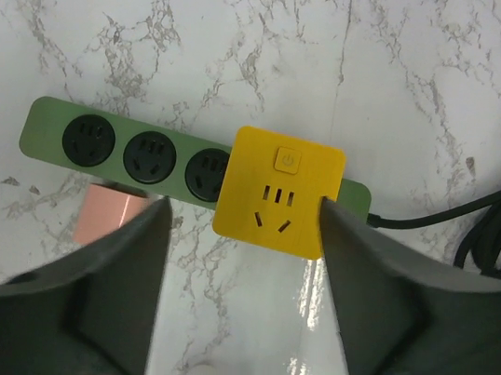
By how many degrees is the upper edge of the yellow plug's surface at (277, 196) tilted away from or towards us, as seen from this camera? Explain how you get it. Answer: Normal (right, down, forward): x=0.00, y=-0.04, z=-1.00
Result: 1° away
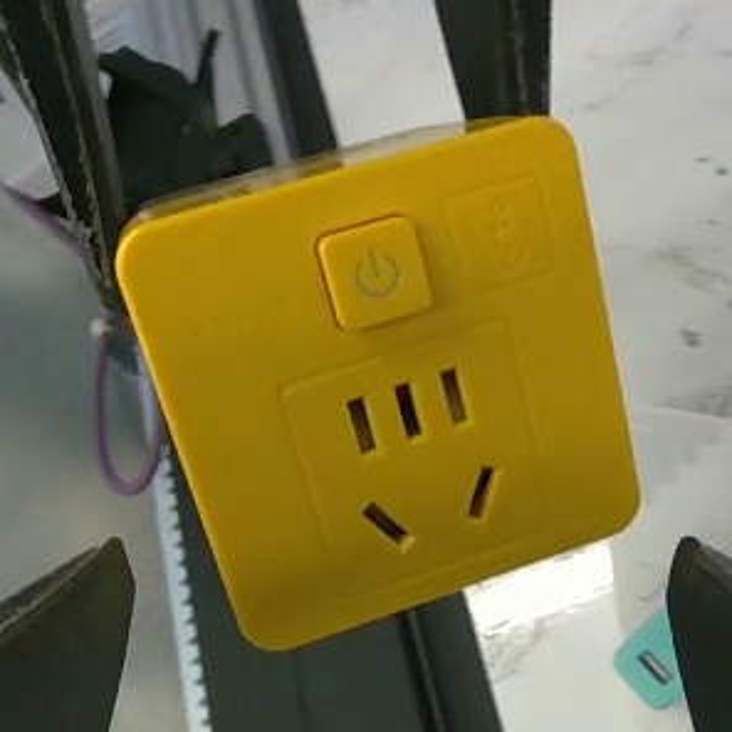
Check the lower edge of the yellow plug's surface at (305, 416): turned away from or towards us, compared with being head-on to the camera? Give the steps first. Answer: Normal (right, down, forward): x=0.19, y=0.18, z=-0.97
Result: away
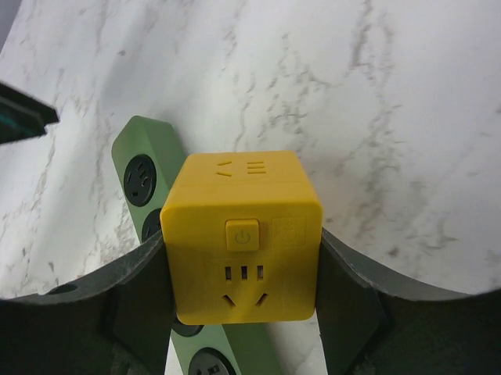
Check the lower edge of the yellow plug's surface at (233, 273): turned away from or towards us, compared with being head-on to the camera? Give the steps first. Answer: Normal (right, down, forward): x=0.02, y=0.38, z=-0.92
Result: away
